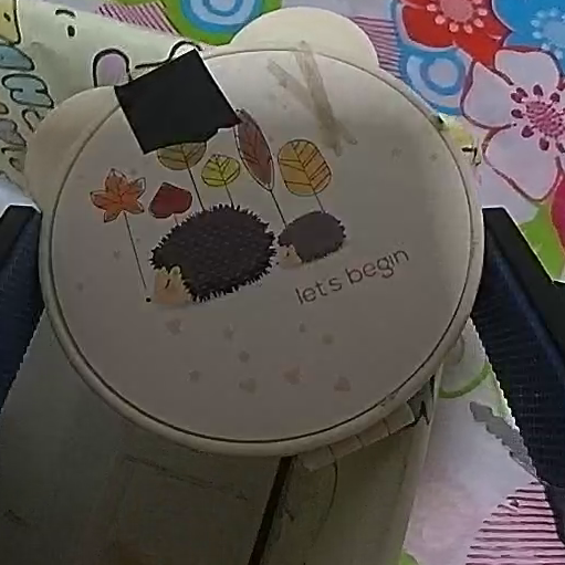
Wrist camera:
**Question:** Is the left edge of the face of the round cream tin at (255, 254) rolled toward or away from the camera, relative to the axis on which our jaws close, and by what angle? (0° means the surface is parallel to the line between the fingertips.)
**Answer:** Away from the camera by 8°.

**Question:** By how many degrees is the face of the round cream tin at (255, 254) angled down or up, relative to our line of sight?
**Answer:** Up by 20°.

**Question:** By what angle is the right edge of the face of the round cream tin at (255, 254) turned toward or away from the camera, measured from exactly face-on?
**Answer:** Toward the camera by 8°.

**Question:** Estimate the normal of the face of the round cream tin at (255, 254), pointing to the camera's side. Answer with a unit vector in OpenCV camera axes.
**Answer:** (-0.10, -0.30, -0.95)

